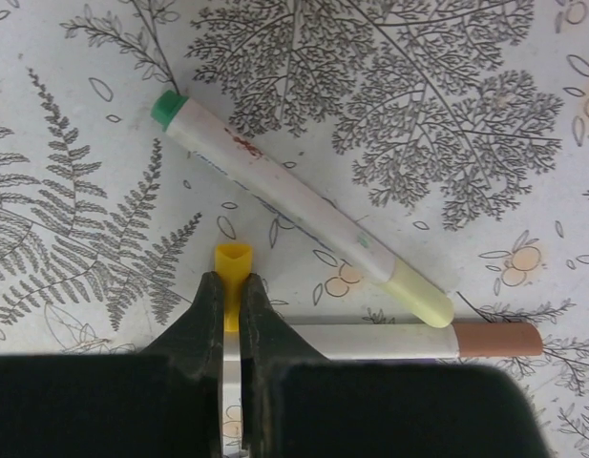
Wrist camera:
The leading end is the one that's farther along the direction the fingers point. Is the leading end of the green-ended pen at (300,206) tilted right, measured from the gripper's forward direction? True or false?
false
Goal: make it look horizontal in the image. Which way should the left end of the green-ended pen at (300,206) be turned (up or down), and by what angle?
turn it down by 37 degrees
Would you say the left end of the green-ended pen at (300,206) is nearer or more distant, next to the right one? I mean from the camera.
nearer
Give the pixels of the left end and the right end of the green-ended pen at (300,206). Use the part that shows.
(158,100) and (452,319)
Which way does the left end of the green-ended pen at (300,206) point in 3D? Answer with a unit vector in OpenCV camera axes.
x=-0.76, y=-0.56, z=-0.33
